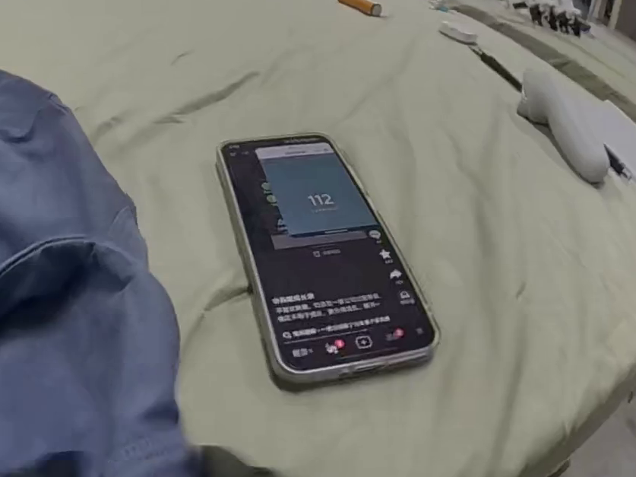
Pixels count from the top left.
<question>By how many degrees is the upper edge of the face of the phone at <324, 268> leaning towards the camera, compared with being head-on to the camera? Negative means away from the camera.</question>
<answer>-41</answer>
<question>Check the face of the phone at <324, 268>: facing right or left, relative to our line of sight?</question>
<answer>right</answer>
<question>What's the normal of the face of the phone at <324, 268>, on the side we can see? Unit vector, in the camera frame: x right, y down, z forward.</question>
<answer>[0.20, -0.69, -0.69]</answer>
